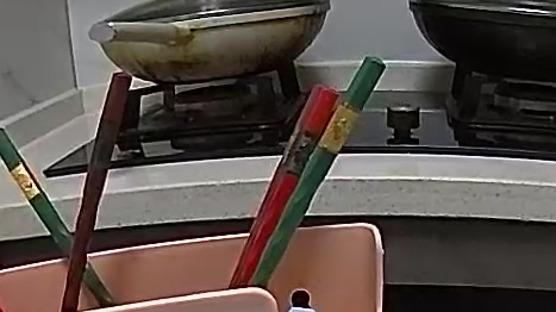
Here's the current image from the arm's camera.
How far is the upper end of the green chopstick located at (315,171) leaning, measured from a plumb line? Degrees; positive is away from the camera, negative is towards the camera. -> 5
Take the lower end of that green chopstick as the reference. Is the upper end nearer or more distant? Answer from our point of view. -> Nearer
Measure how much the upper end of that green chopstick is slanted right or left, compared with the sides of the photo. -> Right by 28°
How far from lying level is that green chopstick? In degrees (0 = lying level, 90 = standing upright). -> 61°
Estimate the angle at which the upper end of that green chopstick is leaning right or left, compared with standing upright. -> Right by 28°
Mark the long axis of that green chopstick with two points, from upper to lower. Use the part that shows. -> (377,58) and (257,287)
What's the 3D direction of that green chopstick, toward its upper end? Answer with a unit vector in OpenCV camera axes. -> (0.42, -0.89, -0.15)
